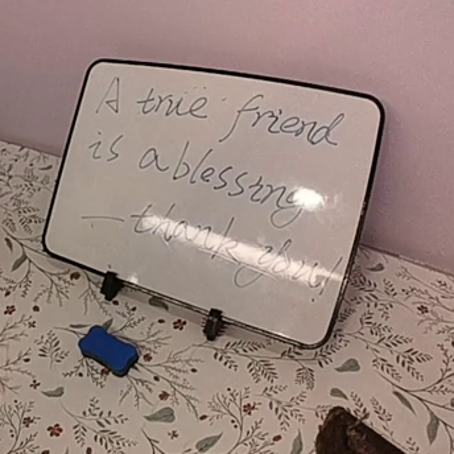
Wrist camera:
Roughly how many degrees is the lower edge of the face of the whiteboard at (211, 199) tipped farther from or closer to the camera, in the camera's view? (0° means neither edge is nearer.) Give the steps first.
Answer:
Normal (right, down, forward): (-0.28, -0.06, -0.96)
Result: 7 degrees closer to the camera
